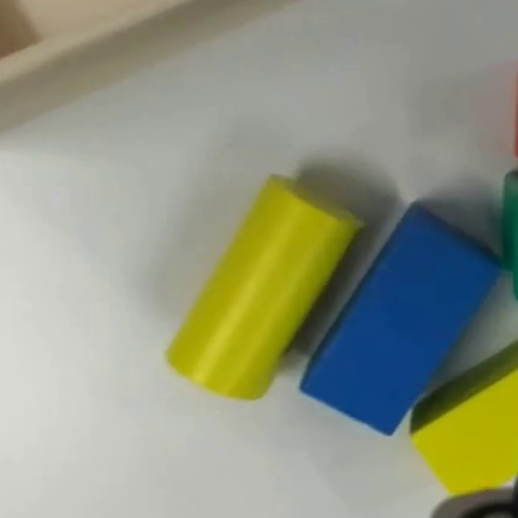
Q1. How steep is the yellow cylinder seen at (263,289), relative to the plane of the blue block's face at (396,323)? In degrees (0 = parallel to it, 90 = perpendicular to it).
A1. 2°.

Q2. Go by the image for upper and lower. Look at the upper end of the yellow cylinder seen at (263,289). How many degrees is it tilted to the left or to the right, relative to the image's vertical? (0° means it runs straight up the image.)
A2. 29° to the right.

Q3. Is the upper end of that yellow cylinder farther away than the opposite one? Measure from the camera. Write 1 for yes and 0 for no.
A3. 0

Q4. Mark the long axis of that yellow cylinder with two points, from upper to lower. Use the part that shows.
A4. (315,192) and (208,389)

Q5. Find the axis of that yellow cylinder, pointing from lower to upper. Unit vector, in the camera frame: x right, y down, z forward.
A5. x=0.44, y=-0.87, z=-0.20

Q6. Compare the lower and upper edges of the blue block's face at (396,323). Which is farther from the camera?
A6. The lower edge.

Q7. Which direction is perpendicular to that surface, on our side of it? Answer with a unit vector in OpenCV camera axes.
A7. x=-0.21, y=0.16, z=-0.96

